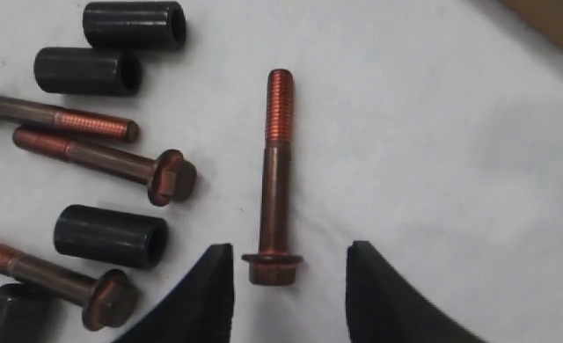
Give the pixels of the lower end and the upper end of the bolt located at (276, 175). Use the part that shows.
(271, 285) and (280, 69)
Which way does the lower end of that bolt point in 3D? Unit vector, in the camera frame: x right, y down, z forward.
[-0.04, 0.99, -0.14]
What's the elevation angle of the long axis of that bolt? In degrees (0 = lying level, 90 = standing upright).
4 deg
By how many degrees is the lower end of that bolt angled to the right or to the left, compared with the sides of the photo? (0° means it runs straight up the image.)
left by 2 deg
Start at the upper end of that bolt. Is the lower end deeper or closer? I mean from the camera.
closer
